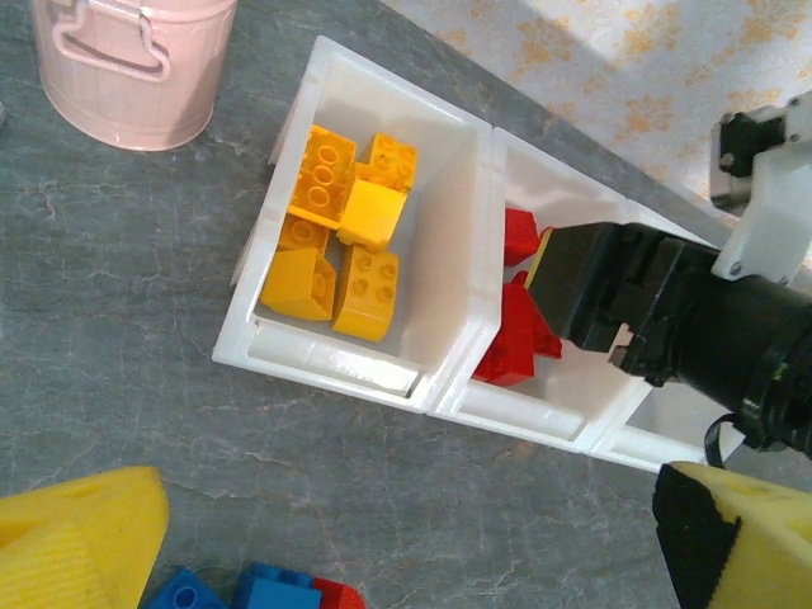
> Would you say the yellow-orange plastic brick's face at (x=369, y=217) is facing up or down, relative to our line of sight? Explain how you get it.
Normal (right, down, forward): x=0.14, y=0.54, z=-0.83
Result: Down
